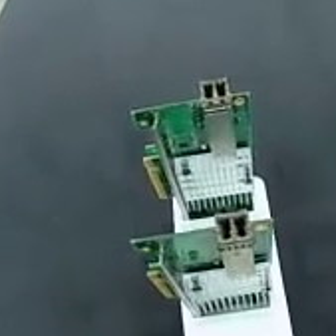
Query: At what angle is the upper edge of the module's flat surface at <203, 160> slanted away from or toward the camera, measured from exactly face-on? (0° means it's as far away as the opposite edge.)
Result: toward the camera by 54 degrees
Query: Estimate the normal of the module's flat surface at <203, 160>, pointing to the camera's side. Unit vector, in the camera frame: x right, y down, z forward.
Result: x=0.05, y=0.81, z=-0.58
